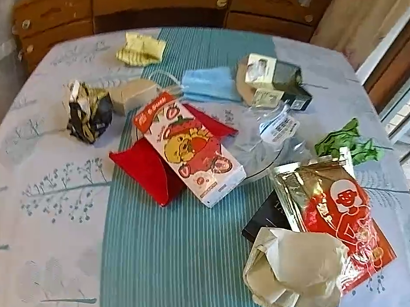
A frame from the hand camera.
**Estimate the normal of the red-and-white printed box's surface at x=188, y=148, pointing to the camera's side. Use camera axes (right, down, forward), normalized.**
(-0.24, -0.39, -0.89)

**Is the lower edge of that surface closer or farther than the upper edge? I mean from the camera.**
Closer

